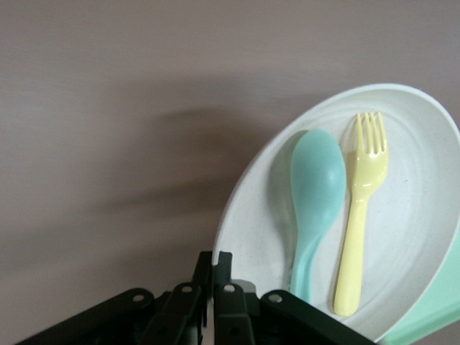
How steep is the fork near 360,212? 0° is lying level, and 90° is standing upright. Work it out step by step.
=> Ends: lower 342,315; upper 377,112
Axis, upper to lower (right, down, forward): (-0.02, 0.96, 0.28)
Up: (0.33, 0.20, -0.92)
Result: 4°
